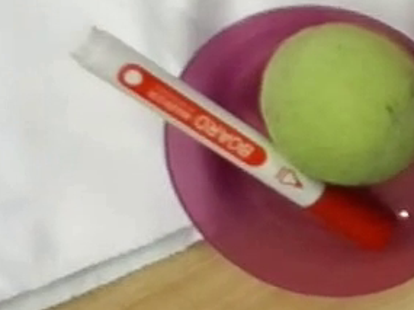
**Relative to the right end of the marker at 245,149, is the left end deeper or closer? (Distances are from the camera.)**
Closer

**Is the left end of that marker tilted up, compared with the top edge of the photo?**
Yes

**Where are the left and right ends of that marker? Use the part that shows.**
82,41 and 387,244

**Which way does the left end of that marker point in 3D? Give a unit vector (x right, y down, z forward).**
x=-0.77, y=-0.54, z=-0.33

